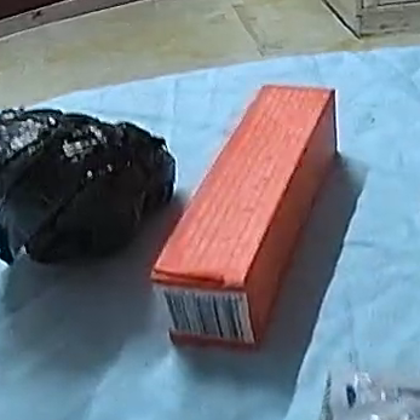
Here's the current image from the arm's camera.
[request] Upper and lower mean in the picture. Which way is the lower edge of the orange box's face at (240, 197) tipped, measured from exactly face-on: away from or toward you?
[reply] toward
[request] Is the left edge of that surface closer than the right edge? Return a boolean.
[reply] false
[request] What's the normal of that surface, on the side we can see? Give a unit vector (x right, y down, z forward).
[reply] (-0.13, -0.79, -0.60)
